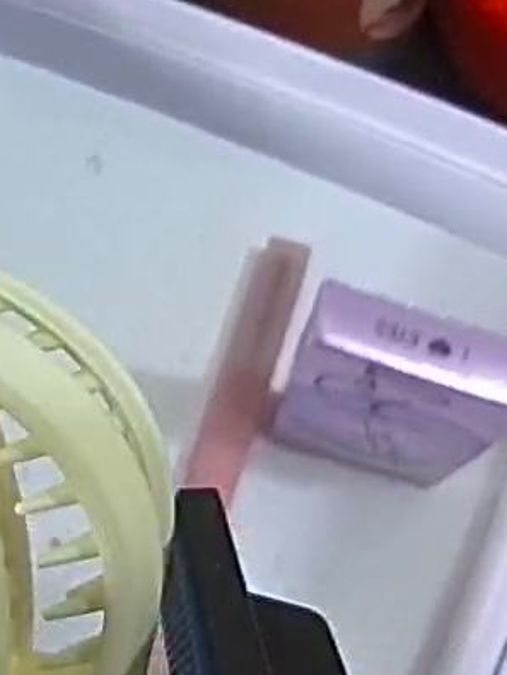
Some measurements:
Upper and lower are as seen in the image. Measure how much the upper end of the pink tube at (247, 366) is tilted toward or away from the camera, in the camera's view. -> 26° away from the camera
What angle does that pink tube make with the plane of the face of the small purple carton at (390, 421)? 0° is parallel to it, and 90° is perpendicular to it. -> 82°
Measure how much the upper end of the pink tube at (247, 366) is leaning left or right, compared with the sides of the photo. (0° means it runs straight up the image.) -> 15° right
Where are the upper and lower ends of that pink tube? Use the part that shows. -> (282, 238) and (211, 495)
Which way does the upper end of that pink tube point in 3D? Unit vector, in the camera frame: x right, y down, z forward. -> x=0.23, y=-0.86, z=0.45
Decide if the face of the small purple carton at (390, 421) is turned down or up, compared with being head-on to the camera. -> Down
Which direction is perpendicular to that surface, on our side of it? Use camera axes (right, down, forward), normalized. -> x=-0.29, y=0.90, z=-0.32
